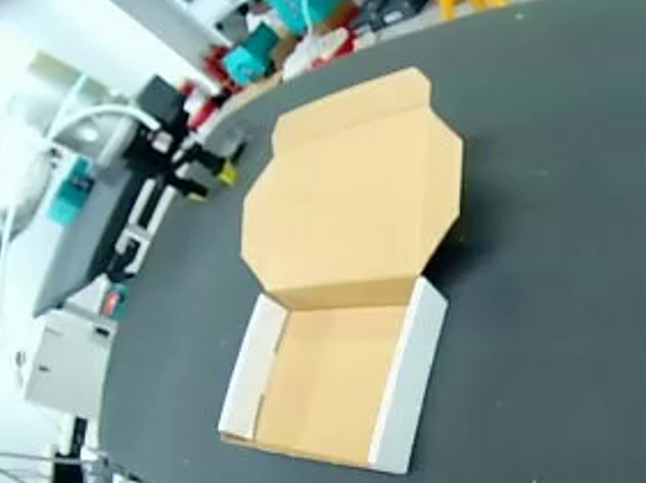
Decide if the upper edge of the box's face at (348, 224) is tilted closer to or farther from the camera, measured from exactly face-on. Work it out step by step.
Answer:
Normal (right, down, forward): [-0.71, -0.13, -0.69]
Result: farther
